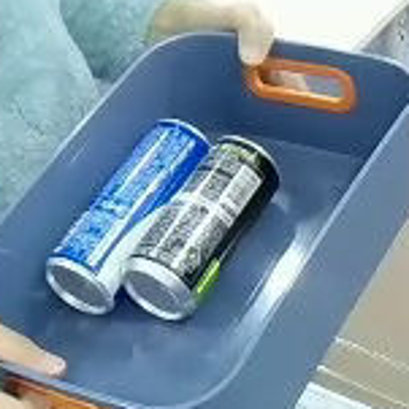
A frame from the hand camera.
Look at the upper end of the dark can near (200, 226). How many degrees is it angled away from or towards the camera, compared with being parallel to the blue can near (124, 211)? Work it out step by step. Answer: Ends: upper (259, 146); lower (144, 308)
Axis, lower to upper (right, down, forward): x=0.49, y=-0.69, z=0.54
Other ends: upper (188, 123); lower (62, 300)
Other axis, lower to upper: x=0.48, y=-0.72, z=0.51
Result: Away by 2°
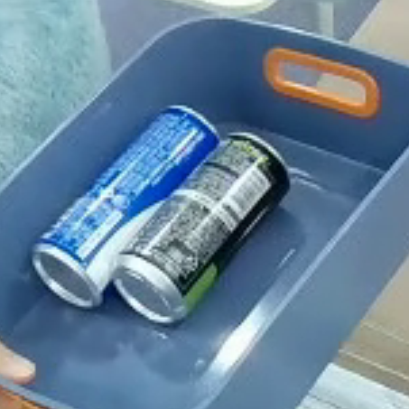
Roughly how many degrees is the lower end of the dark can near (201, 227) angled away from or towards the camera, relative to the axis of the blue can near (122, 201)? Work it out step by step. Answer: Ends: lower (133, 307); upper (272, 148)
Axis, upper to lower (right, down, forward): x=-0.59, y=0.67, z=-0.46
Other ends: lower (49, 288); upper (198, 116)
Other axis, upper to lower: x=-0.56, y=0.68, z=-0.46
Result: 0°
